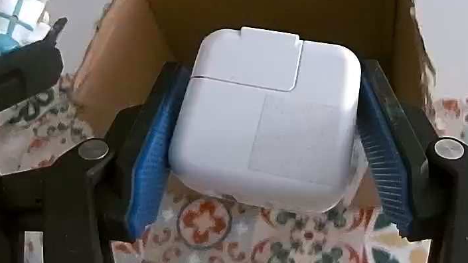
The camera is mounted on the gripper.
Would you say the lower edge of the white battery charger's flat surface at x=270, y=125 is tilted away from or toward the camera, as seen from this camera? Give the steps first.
Normal (right, down, forward): [-0.10, -0.25, -0.96]
Result: Toward the camera.
